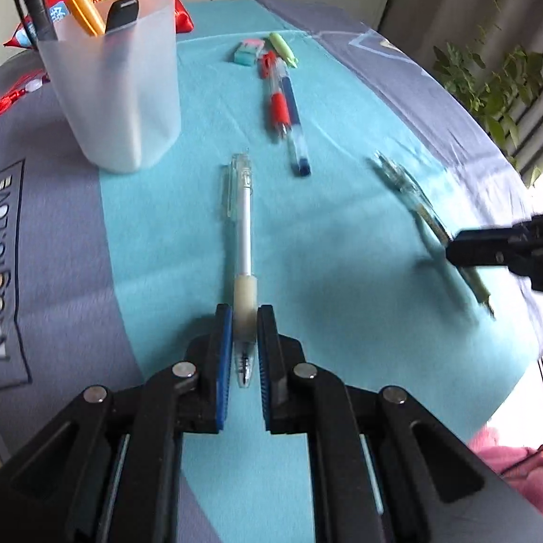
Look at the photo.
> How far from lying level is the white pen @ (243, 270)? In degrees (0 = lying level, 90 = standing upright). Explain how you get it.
Ends: lower (245, 387); upper (242, 153)
Axis, upper to lower (right, down, forward): [0.06, 0.91, -0.40]
Up: [0.15, -0.36, -0.92]
Result: 3°.
